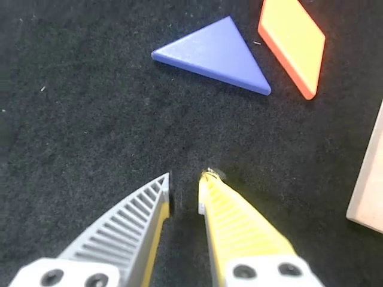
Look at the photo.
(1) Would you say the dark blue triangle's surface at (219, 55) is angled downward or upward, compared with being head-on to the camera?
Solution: Upward.
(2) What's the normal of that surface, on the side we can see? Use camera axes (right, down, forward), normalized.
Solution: (-0.02, -0.11, -0.99)
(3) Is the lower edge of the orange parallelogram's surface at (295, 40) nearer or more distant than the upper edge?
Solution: Nearer.
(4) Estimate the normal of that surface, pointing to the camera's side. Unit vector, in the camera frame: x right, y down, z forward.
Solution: (-0.04, -0.12, -0.99)
